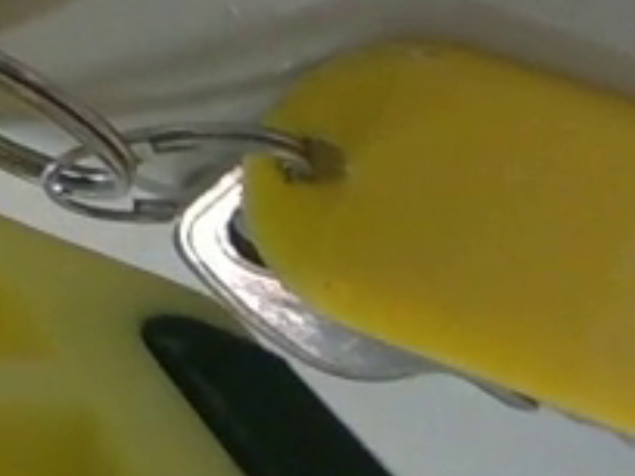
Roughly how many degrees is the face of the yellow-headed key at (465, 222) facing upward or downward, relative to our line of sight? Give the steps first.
Normal (right, down, forward): x=0.05, y=0.40, z=-0.92
Result: Downward by 23°
